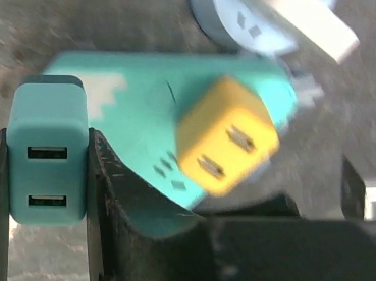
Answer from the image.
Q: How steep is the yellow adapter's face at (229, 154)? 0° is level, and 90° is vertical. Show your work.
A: Normal (right, down, forward): x=0.01, y=0.45, z=-0.89
Up: x=0.51, y=0.33, z=-0.79
Result: 31 degrees
